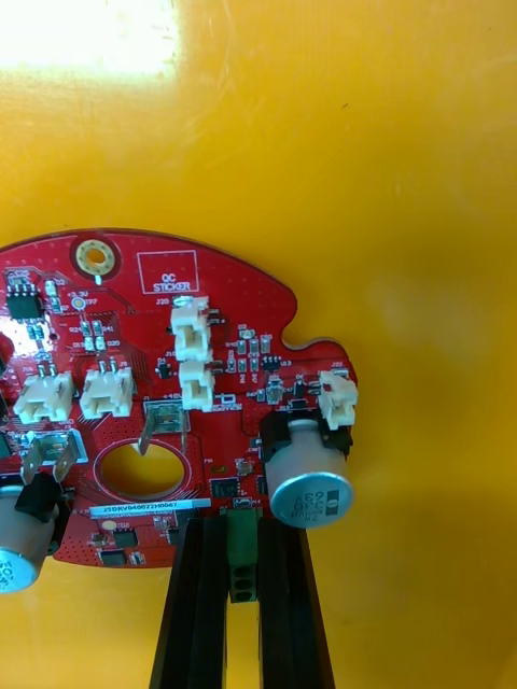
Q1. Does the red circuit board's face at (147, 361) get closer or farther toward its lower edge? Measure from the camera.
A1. Farther.

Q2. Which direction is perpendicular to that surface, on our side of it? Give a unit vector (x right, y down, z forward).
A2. [0.08, 0.42, -0.90]

